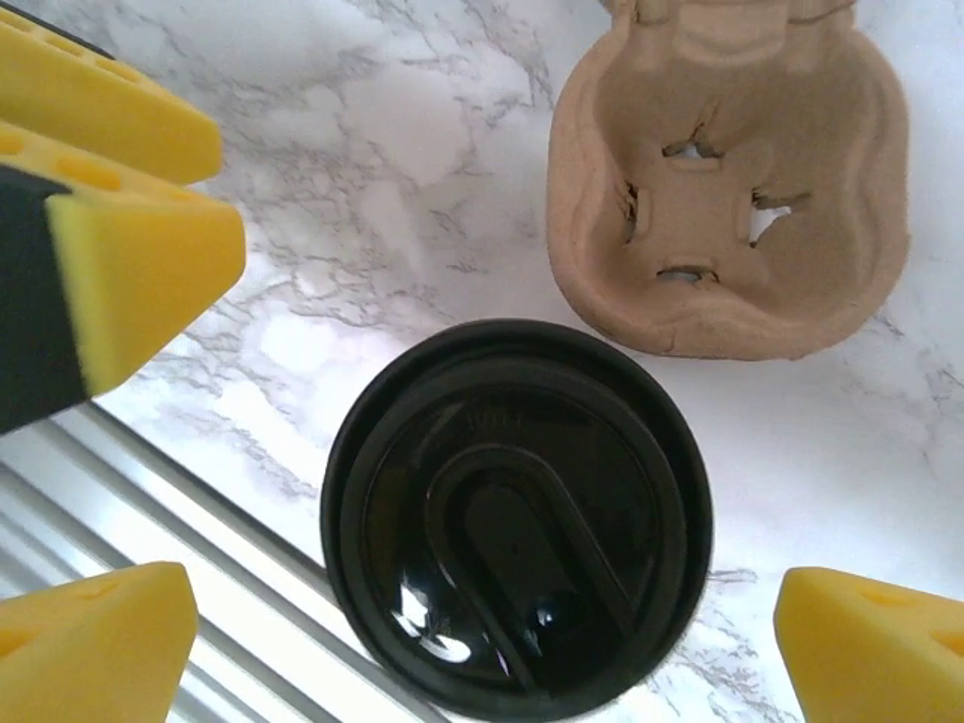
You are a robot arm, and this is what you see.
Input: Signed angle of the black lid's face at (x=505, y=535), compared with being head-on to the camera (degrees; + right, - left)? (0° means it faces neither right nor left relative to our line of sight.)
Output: -3
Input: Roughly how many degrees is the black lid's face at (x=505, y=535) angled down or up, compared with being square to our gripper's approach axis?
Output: Up by 27°.
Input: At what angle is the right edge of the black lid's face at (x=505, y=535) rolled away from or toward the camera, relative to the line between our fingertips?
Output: Toward by 4°.
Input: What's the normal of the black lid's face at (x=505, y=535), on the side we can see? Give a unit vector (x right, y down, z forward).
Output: (-0.09, -0.05, -1.00)
